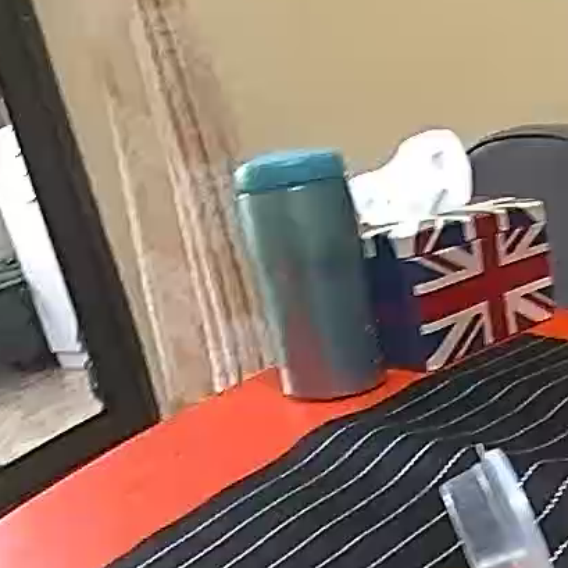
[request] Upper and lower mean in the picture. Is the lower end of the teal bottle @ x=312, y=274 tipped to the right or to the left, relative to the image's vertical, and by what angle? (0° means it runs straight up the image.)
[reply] 11° right.
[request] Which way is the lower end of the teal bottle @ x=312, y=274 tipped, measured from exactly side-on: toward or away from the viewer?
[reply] Away.
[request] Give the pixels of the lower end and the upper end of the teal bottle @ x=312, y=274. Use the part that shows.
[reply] x=334, y=399 and x=288, y=150
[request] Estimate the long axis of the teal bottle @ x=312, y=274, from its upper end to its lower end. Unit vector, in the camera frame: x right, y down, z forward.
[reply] x=0.17, y=0.97, z=0.19
